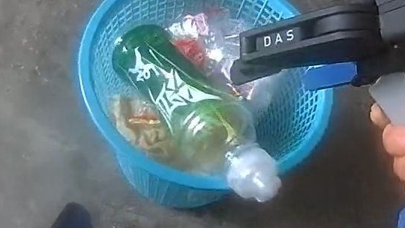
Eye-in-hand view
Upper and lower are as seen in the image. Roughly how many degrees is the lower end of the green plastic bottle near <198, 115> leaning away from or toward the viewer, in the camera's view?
32 deg toward the viewer
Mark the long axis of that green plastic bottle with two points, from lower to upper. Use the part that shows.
<271, 198> and <127, 31>
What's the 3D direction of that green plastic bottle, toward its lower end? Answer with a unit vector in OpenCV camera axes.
(0.57, 0.66, -0.49)
